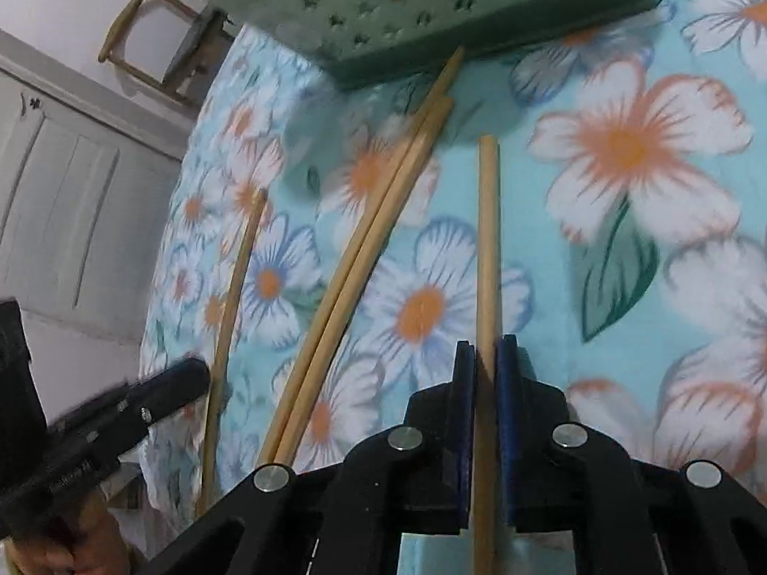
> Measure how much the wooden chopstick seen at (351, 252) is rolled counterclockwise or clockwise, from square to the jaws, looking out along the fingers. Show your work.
Ends: upper (460, 47); lower (263, 465)
Axis, lower to upper (right, down, forward): x=0.43, y=-0.90, z=-0.12
Fingers: x=0.21, y=-0.34, z=0.92
Result: 27 degrees clockwise
